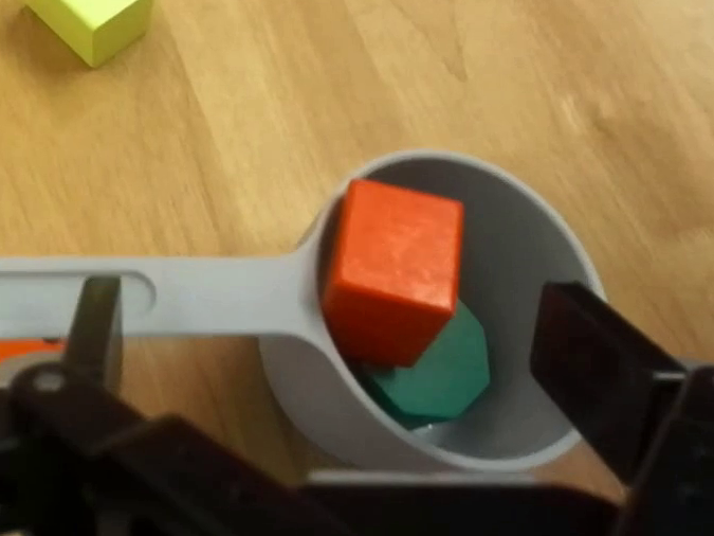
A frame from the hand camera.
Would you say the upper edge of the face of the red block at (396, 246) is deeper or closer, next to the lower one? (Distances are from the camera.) Deeper
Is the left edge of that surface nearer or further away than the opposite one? Nearer
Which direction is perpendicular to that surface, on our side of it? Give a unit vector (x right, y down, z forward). x=0.26, y=-0.49, z=-0.83
